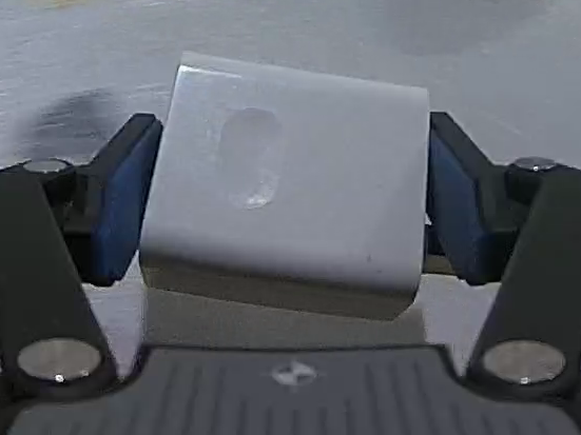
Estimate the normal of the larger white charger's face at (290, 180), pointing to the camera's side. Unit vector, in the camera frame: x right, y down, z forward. [0.06, -0.30, -0.95]
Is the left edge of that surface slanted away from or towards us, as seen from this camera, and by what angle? Towards by 4 degrees
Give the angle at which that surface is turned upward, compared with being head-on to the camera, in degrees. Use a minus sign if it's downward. 20
